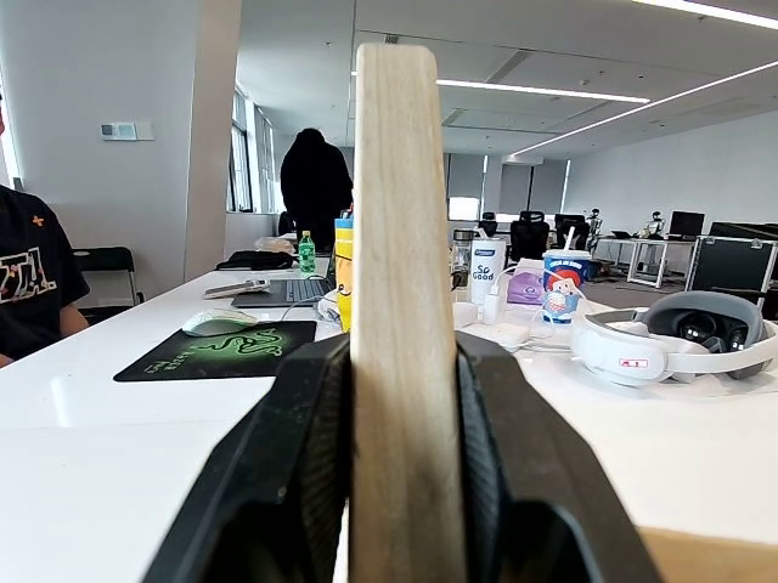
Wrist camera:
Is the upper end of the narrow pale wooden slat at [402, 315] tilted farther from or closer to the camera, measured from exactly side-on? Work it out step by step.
Ends: upper [394, 44]; lower [411, 582]
Axis, lower to upper (right, down, forward): [-0.02, -0.92, 0.39]
Result: Farther from the camera.

